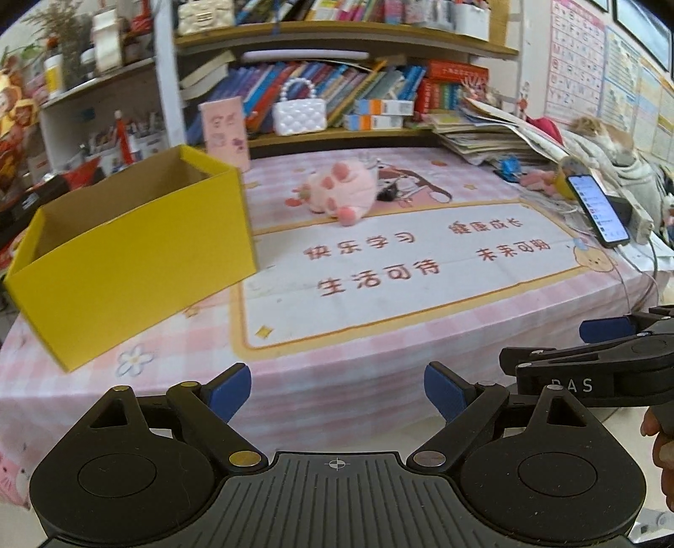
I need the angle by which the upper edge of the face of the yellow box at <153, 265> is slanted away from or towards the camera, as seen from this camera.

Towards by 27 degrees

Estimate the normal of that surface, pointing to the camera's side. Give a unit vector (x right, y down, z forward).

x=0.65, y=0.47, z=-0.60

